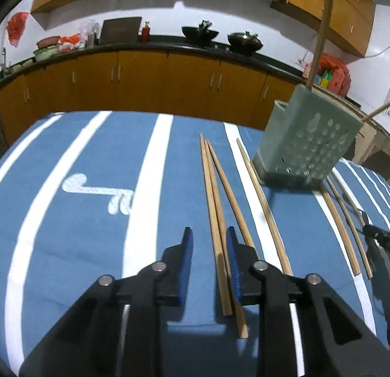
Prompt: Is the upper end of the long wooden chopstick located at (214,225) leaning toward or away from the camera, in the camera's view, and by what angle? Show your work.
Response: Ends: upper (200,134); lower (228,315)
Axis, lower to upper (right, down, forward): (-0.06, -0.73, 0.68)
Result: 41 degrees away from the camera

